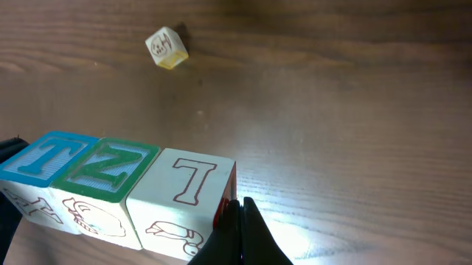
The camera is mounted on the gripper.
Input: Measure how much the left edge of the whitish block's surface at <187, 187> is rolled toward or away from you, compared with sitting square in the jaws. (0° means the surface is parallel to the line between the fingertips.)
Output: Toward me by 1°.
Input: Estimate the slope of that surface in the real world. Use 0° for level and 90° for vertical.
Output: 58°.
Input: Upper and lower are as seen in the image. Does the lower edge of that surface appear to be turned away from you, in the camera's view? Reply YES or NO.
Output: NO
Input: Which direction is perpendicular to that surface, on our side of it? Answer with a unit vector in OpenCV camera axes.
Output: [0.03, -0.79, -0.61]
